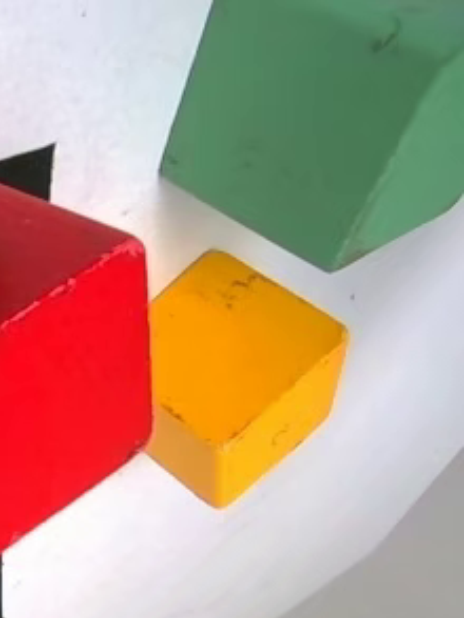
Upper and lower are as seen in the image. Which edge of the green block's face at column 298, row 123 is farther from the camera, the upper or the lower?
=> The lower edge.
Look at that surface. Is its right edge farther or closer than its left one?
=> Closer.
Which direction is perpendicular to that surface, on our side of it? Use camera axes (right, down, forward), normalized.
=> x=-0.53, y=0.37, z=-0.76
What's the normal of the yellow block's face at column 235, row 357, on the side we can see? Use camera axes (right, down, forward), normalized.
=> x=0.00, y=-0.50, z=-0.86
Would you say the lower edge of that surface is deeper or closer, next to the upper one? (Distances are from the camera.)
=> Closer.
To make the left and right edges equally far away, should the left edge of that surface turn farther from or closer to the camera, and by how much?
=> Turn it farther from the camera by 1 deg.
